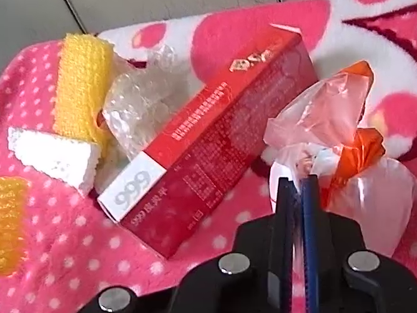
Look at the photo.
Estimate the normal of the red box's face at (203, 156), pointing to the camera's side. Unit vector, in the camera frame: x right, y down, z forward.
x=0.58, y=0.35, z=-0.73
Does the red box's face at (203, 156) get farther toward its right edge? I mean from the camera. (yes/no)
yes
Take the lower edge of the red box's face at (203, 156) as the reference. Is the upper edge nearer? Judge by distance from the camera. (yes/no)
yes
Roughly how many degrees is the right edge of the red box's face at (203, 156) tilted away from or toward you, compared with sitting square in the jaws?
48° away
